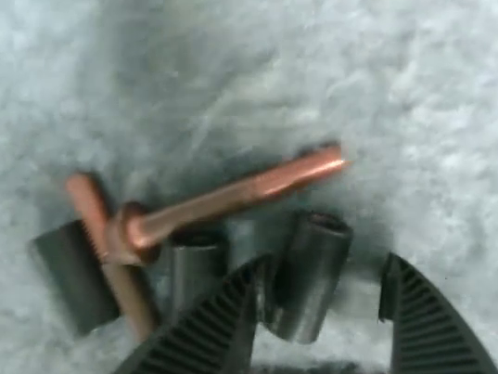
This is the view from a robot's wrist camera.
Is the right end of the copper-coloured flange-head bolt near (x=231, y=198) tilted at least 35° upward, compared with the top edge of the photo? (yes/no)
No.
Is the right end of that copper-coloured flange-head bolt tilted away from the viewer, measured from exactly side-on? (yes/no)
No.
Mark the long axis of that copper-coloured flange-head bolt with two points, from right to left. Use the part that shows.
(x=344, y=155) and (x=105, y=246)
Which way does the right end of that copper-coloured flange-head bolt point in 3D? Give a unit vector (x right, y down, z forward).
x=0.90, y=-0.35, z=-0.27
